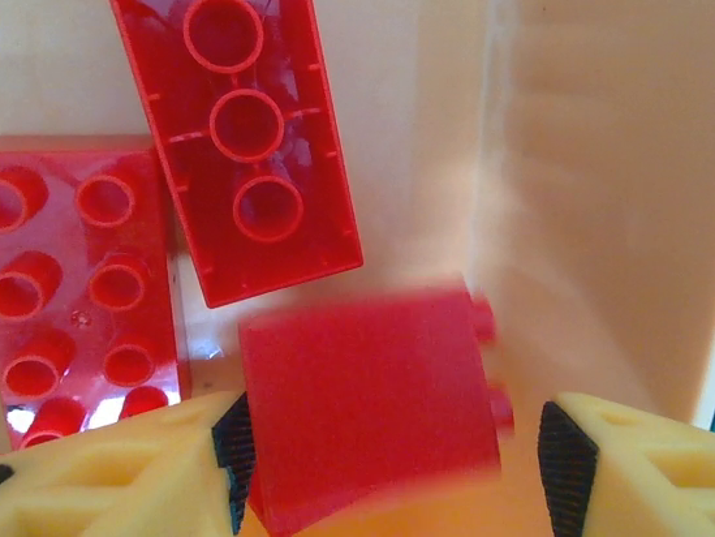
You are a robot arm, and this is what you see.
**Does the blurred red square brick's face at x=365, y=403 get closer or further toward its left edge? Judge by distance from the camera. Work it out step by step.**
Normal (right, down, forward): x=0.14, y=-0.01, z=-0.99
Result: Closer.

